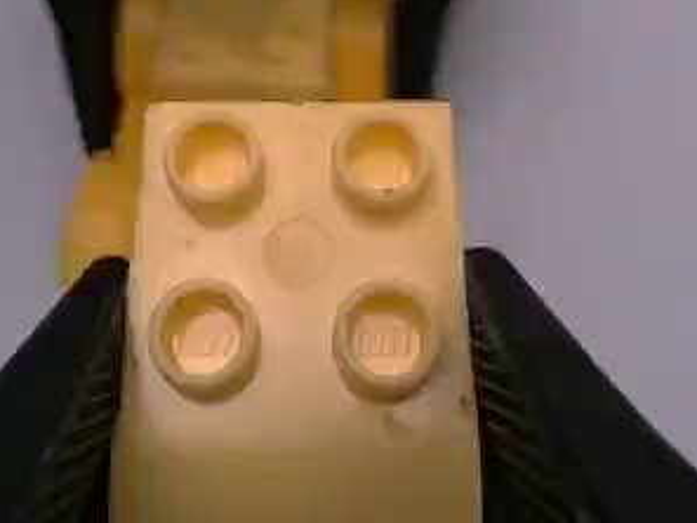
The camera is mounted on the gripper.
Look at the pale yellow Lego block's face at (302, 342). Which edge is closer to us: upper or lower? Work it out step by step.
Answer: Normal (right, down, forward): x=0.03, y=-0.24, z=-0.97
Result: lower
